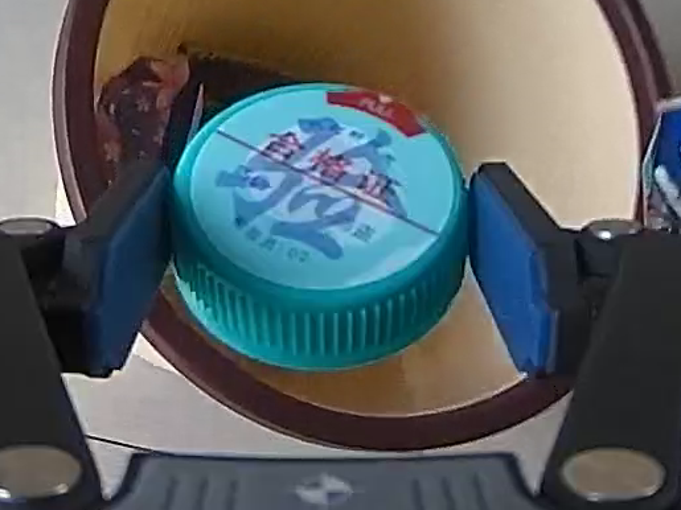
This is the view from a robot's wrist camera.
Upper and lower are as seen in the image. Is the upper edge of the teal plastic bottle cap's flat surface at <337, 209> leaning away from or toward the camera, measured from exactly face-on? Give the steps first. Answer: Normal (right, down, forward): x=-0.04, y=-0.58, z=-0.81
Result: Away.
